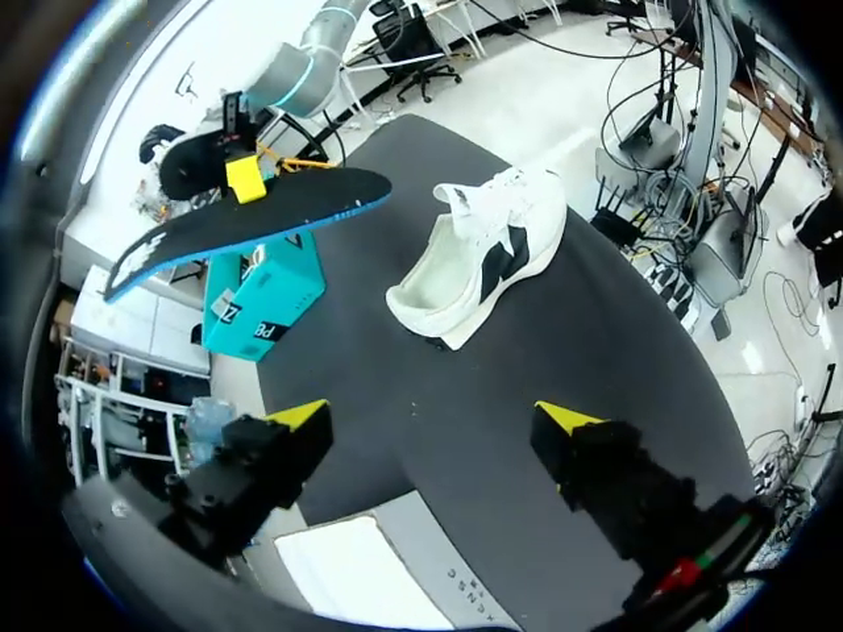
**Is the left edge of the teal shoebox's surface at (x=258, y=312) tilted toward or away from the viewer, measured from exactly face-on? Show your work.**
Normal (right, down, forward): [0.46, 0.74, -0.49]
Result: Toward the viewer.

